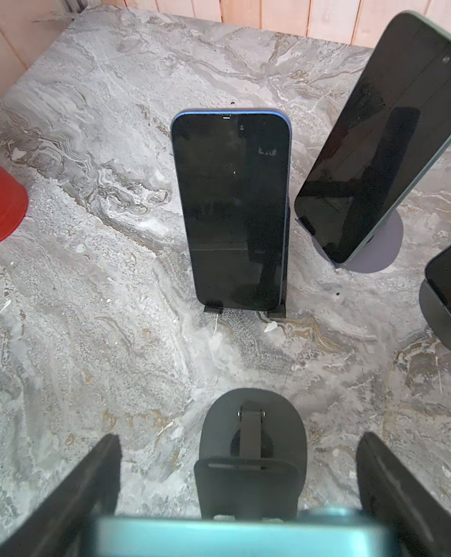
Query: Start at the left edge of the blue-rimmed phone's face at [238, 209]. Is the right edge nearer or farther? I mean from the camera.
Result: nearer
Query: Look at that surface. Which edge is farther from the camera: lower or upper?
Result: lower
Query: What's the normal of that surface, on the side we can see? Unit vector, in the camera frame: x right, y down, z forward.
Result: x=-0.19, y=0.65, z=-0.74
